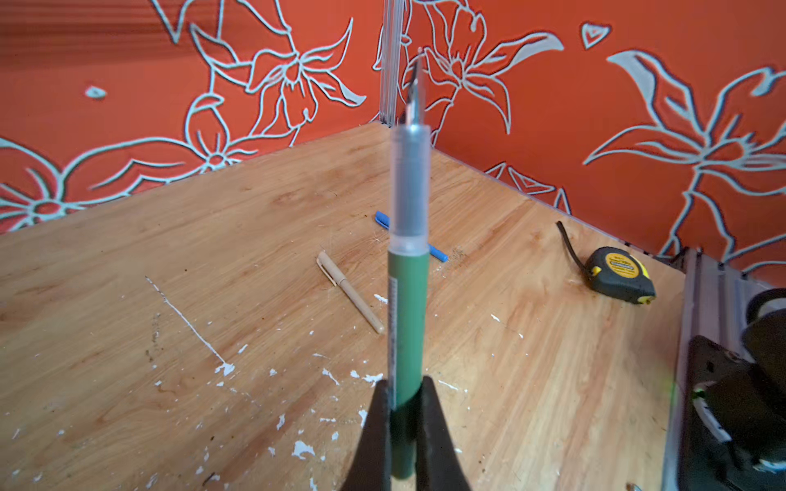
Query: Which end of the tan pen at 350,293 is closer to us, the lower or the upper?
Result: lower
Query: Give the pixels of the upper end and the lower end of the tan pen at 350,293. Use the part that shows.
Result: 318,254 and 383,332
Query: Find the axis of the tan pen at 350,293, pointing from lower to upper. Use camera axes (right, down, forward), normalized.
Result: x=-0.66, y=-0.58, z=0.47
